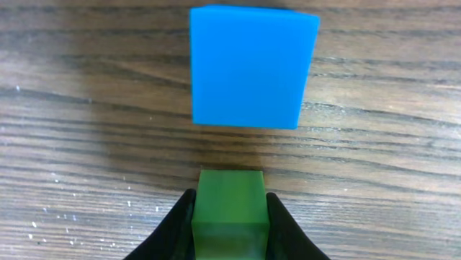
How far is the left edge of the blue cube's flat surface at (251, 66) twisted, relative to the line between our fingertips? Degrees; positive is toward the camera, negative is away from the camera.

-2

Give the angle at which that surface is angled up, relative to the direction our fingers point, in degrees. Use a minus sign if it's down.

0

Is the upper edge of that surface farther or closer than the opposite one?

Closer

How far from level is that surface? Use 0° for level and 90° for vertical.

3 deg

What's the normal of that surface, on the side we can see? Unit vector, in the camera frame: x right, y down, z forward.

(-0.05, 0.46, -0.88)

